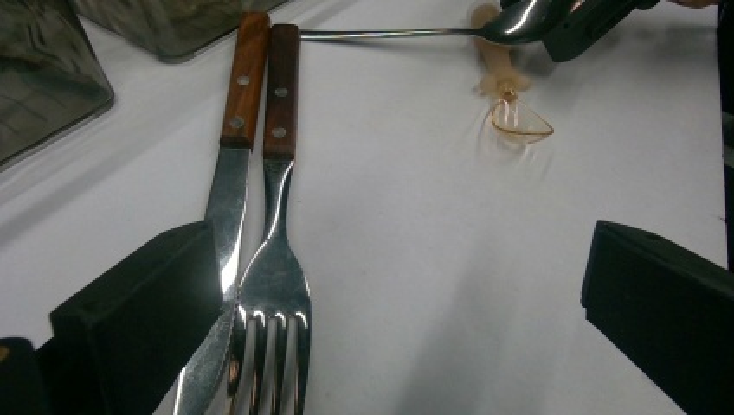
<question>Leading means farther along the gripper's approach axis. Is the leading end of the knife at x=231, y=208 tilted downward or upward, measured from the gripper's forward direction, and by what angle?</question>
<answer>42 deg up</answer>
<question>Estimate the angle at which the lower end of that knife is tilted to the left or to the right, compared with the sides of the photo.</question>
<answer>6 deg left</answer>
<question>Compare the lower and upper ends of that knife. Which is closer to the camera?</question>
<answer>lower</answer>
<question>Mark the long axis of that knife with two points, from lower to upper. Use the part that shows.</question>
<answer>x=211, y=413 and x=251, y=9</answer>
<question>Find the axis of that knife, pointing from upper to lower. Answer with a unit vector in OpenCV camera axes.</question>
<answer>x=0.10, y=0.86, z=-0.51</answer>
